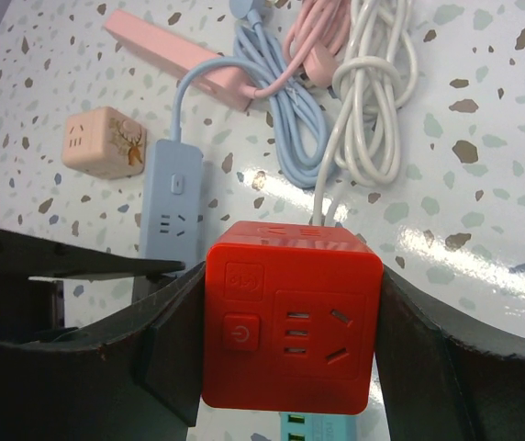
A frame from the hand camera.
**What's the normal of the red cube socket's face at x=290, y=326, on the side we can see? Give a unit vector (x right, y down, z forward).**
(-0.07, 0.05, -1.00)

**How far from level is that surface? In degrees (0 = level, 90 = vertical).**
26°

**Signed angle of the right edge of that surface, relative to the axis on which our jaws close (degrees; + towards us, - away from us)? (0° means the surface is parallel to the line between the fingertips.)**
-1

